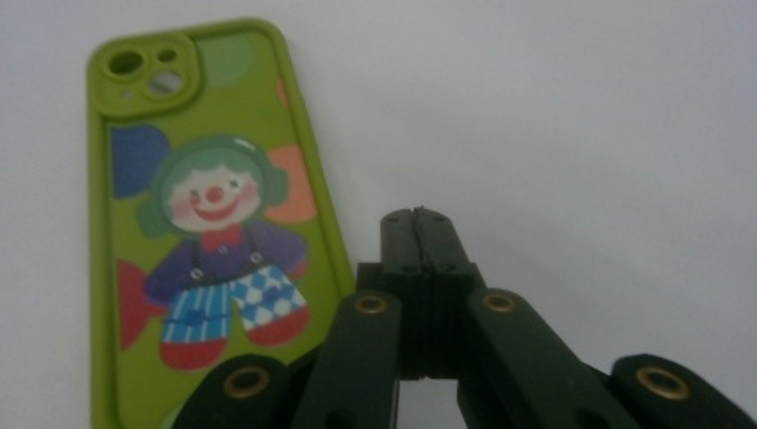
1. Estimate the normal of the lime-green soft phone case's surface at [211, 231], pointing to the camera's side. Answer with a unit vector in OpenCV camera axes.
x=0.04, y=-0.41, z=-0.91
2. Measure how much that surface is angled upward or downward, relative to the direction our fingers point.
41° up
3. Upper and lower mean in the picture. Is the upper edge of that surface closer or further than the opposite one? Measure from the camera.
further
